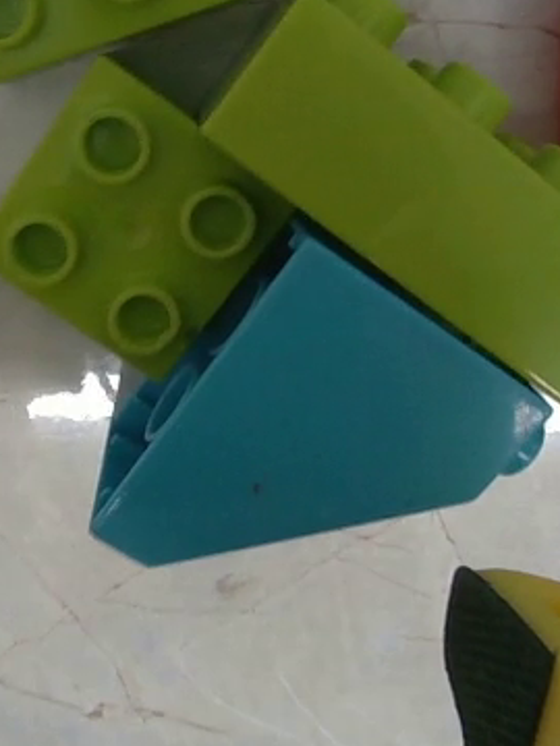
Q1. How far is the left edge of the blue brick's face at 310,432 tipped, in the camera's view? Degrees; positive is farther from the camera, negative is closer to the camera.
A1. -9

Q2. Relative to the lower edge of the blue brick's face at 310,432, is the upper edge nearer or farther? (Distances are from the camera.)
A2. nearer

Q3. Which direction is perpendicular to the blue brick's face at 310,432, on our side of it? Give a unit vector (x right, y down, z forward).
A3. (0.11, 0.39, -0.91)

